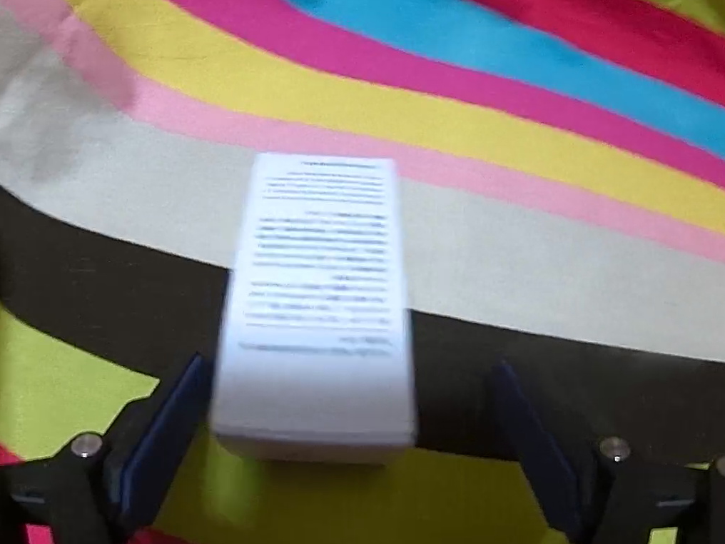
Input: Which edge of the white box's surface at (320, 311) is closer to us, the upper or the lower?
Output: lower
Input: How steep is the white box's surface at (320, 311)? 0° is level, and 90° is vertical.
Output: 4 degrees
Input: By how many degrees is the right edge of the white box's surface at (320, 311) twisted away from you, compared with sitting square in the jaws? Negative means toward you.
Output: 2
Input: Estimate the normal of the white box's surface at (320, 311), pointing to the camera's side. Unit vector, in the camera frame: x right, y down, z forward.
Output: (0.07, -0.51, -0.86)
